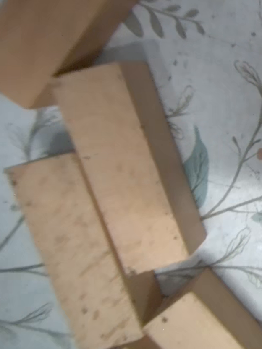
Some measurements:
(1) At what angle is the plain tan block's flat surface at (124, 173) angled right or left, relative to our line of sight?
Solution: Left by 36°.
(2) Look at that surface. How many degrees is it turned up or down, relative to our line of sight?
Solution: Down by 21°.
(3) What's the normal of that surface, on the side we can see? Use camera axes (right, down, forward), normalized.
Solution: (-0.56, 0.30, -0.77)
